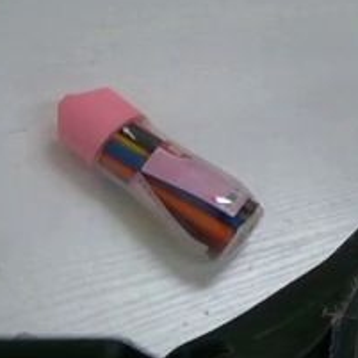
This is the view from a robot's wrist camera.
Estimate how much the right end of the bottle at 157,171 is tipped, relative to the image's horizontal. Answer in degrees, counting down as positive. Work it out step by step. Ends: right 243,238; left 63,98
Result: 38
